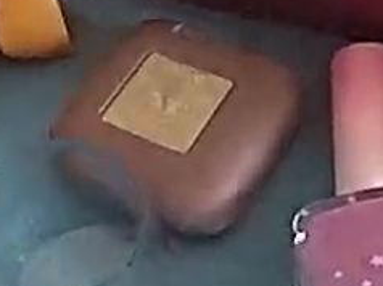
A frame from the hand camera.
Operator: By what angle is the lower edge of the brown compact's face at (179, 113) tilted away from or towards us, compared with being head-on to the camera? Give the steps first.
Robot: Normal (right, down, forward): [-0.18, -0.54, -0.82]
Result: towards by 35 deg
